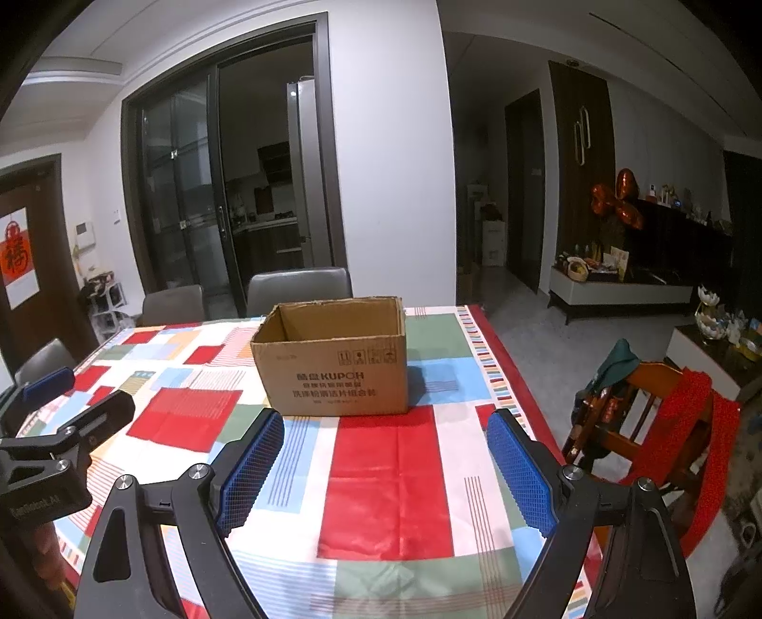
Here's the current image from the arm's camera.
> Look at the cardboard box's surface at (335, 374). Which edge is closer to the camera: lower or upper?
Upper.
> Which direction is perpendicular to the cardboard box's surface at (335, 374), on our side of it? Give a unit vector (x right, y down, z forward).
[-0.02, 0.43, -0.91]
